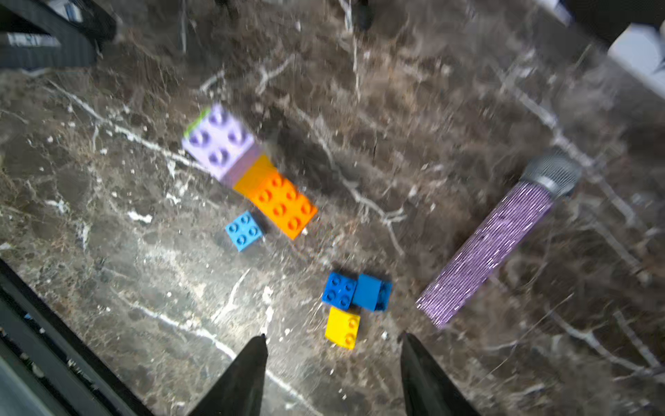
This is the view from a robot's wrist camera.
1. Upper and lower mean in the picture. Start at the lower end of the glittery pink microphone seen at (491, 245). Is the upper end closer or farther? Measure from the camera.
Farther.
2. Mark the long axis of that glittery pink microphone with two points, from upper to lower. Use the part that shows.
(570, 153) and (428, 318)
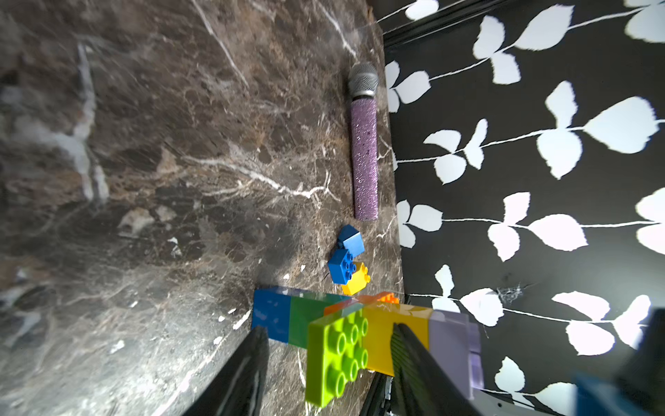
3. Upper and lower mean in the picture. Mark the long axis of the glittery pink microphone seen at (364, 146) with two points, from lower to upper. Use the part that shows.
(365, 220) and (363, 62)
